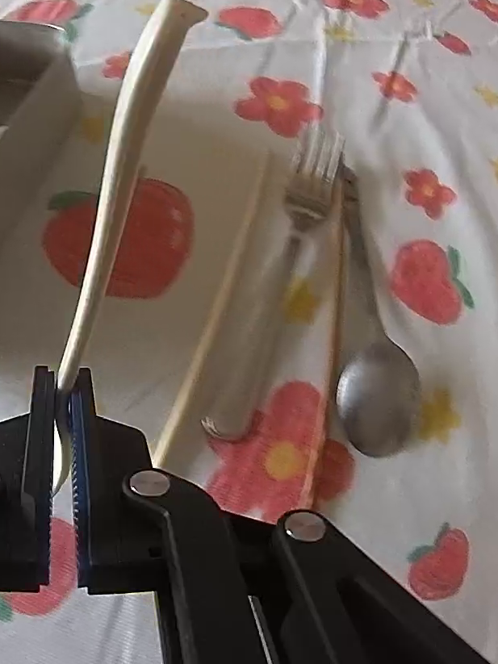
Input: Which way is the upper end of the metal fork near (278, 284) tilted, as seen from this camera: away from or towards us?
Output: Away from us.
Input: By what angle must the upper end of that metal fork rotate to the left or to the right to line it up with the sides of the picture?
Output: Turn it 20 deg to the left.
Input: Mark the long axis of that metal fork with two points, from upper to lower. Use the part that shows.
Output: (326, 127) and (215, 436)
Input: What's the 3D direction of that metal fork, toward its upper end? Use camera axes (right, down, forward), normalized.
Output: x=0.35, y=-0.85, z=0.39
